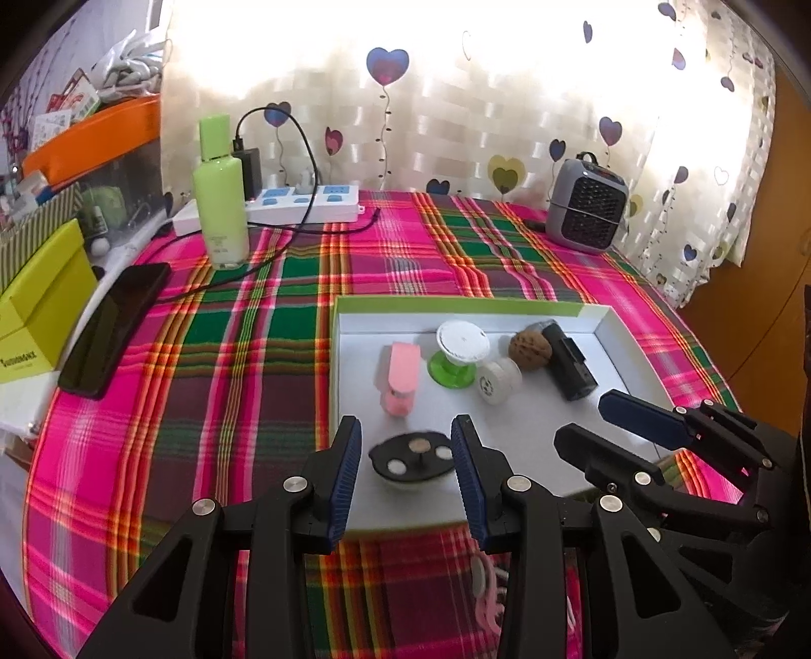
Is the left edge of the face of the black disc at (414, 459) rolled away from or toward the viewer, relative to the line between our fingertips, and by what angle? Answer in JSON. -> {"direction": "none", "degrees": 0}
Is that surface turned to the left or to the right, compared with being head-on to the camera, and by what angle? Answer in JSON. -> {"direction": "right", "degrees": 3}
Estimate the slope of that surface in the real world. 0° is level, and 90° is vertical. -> 26°.
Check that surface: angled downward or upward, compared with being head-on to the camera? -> Up.
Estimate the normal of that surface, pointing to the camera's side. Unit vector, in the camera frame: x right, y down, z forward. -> [0.02, -0.95, -0.32]
